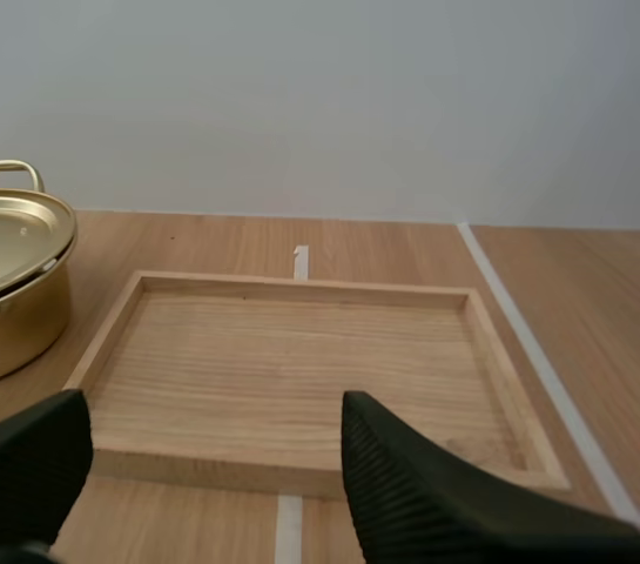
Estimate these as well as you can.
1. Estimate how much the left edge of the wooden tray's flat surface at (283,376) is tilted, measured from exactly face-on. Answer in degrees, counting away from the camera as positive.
-2
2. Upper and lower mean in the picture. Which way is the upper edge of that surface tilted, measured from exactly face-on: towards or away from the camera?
away
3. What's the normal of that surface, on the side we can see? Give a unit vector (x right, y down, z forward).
(0.06, -0.82, -0.57)
